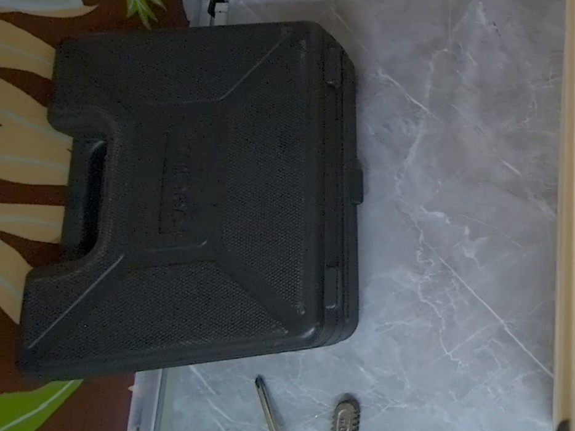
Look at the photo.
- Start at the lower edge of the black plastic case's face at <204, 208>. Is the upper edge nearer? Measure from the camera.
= No.
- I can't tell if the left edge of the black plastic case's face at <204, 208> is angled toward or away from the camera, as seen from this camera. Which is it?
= Away from the camera.
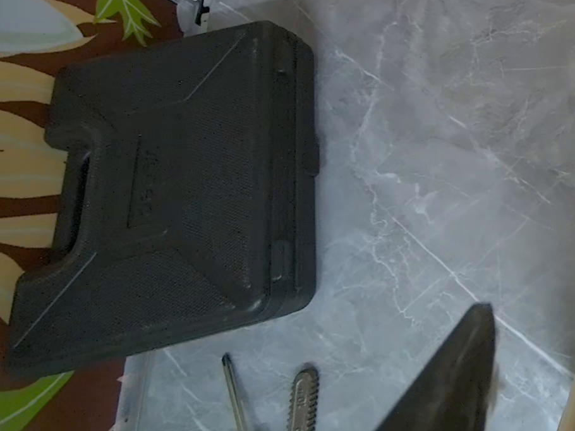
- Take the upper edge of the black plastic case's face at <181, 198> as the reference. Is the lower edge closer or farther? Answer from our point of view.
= Closer.
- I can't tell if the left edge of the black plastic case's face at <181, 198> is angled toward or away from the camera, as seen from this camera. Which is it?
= Away from the camera.
